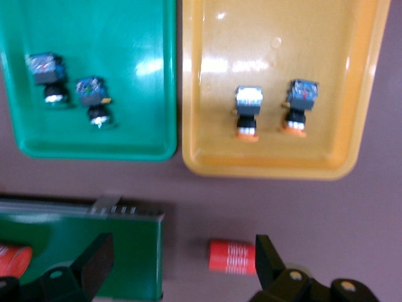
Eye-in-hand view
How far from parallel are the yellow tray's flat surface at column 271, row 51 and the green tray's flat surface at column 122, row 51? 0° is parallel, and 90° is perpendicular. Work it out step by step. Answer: Normal (right, down, forward): x=-0.03, y=0.26, z=-0.96
Other normal: x=-0.04, y=0.25, z=-0.97
Result: 1°
